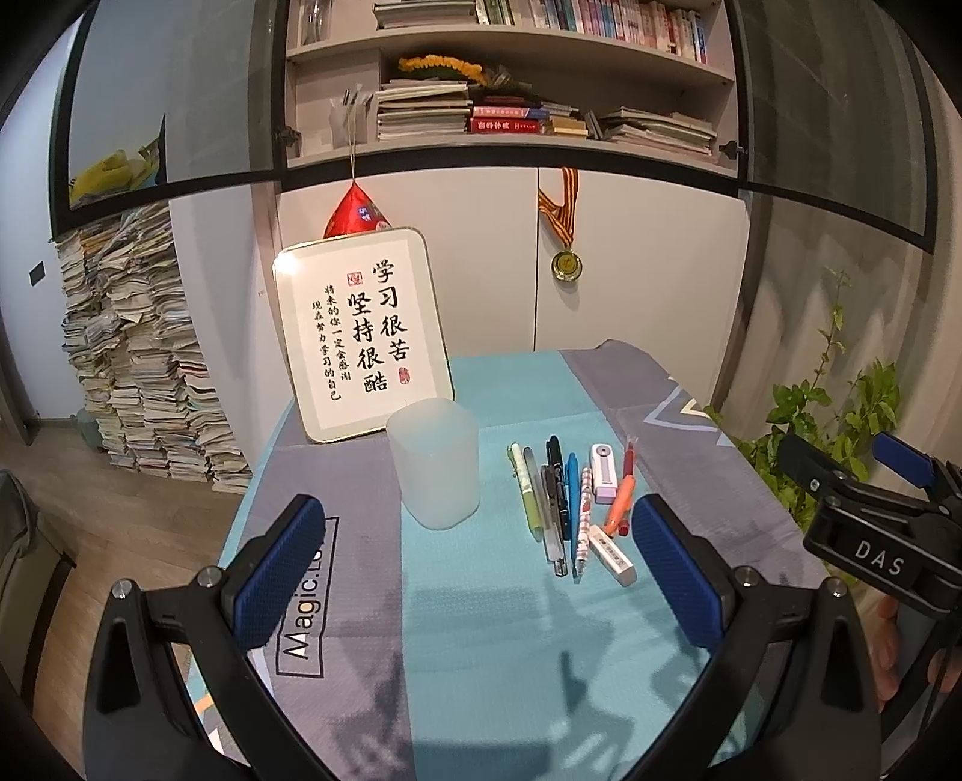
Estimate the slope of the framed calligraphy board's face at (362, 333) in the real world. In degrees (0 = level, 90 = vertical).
65°
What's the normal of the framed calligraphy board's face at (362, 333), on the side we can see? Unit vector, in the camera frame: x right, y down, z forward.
x=0.34, y=0.07, z=-0.94
